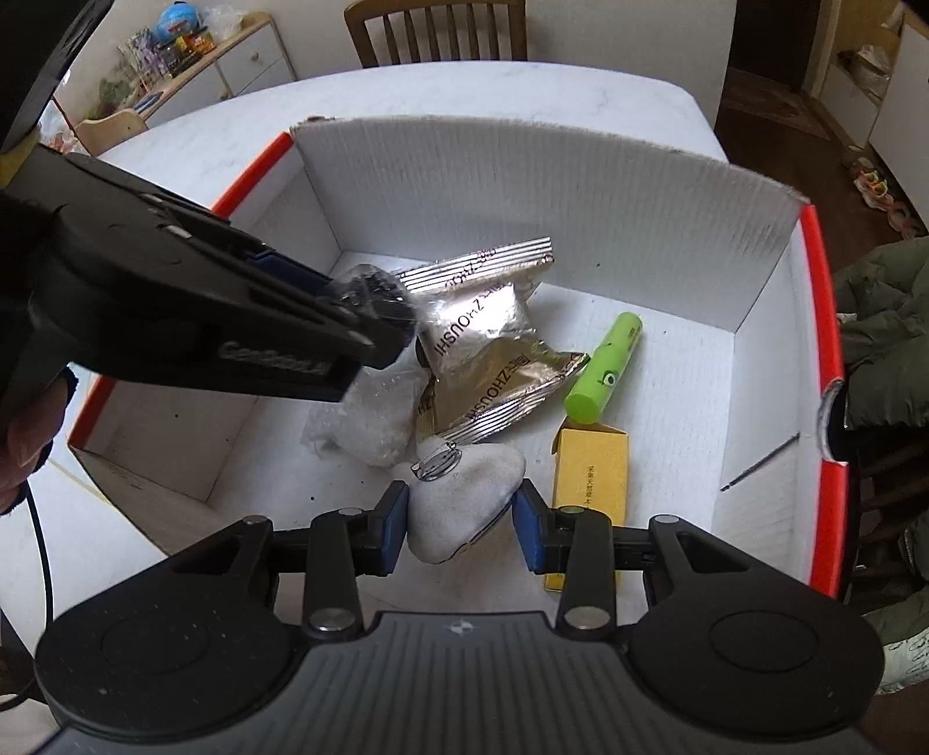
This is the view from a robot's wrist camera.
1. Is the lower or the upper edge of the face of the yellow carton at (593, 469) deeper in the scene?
the upper edge
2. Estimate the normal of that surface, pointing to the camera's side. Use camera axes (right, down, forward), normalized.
(-0.15, -0.41, -0.90)
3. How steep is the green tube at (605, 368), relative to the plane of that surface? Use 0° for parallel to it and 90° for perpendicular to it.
14°
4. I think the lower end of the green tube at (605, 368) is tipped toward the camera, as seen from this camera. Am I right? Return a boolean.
true
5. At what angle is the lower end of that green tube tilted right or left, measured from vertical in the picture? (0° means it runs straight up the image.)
left by 30°
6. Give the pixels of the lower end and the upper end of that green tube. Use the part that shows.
(574, 420) and (635, 314)
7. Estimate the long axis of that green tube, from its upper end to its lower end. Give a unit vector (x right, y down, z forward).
(-0.57, 0.67, -0.48)
